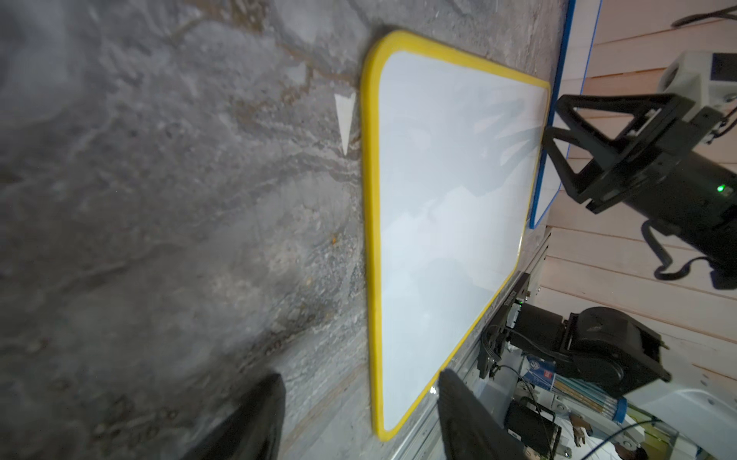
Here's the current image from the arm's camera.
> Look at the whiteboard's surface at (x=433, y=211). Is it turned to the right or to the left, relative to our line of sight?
To the right.
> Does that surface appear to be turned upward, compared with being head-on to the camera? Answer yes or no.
No.
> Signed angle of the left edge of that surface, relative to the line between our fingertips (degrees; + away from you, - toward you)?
-47
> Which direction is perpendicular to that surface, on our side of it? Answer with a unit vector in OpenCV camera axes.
(0.74, 0.21, -0.63)
